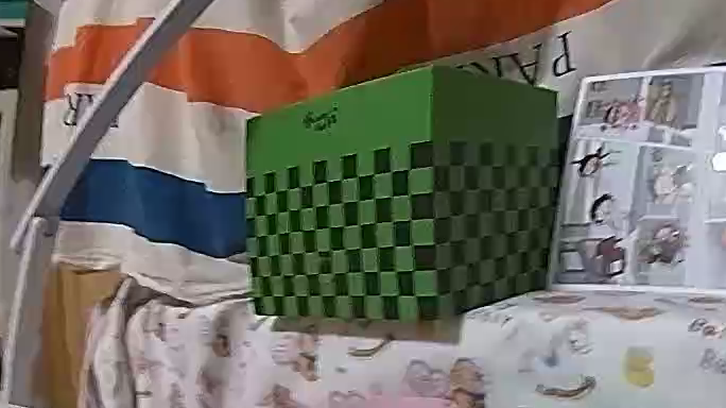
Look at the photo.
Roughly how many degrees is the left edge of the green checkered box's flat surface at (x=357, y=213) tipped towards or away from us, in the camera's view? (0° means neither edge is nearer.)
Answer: 46 degrees away
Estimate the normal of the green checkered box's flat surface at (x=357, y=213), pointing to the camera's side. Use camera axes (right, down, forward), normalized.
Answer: x=-0.71, y=0.05, z=-0.70
